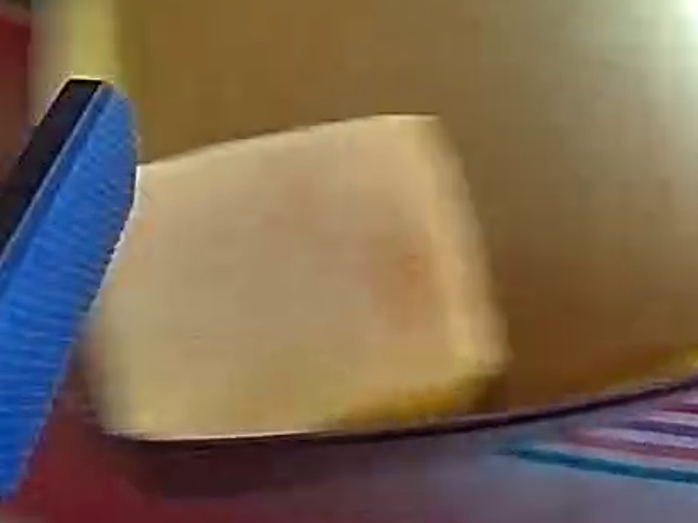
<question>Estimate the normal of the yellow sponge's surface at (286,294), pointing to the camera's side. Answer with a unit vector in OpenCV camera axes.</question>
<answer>(0.09, -0.36, -0.93)</answer>
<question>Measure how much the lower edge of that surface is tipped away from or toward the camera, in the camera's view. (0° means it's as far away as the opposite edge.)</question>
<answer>19° toward</answer>
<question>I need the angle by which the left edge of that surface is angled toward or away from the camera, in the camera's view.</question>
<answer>2° toward</answer>
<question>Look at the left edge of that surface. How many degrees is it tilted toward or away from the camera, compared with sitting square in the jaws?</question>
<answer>7° toward</answer>
